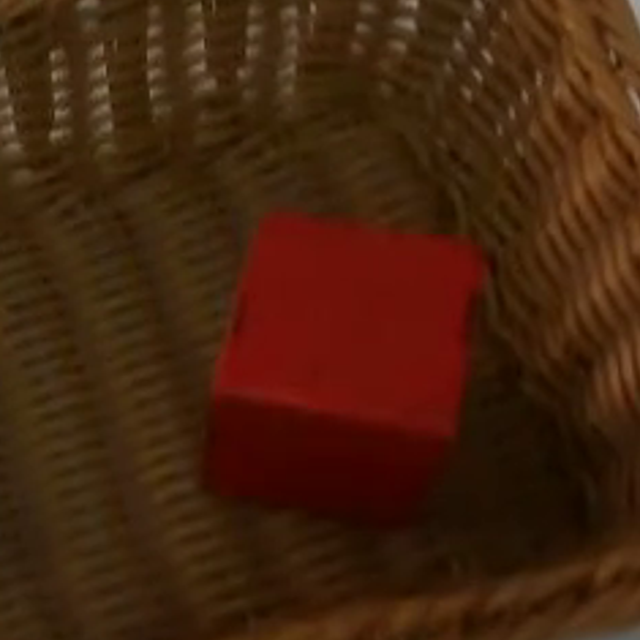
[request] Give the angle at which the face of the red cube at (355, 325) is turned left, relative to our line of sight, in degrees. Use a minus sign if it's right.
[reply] -8
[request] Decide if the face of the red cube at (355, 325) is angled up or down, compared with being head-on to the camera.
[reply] up
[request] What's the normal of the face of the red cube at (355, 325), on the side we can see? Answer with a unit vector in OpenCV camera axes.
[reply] (0.10, -0.51, -0.85)
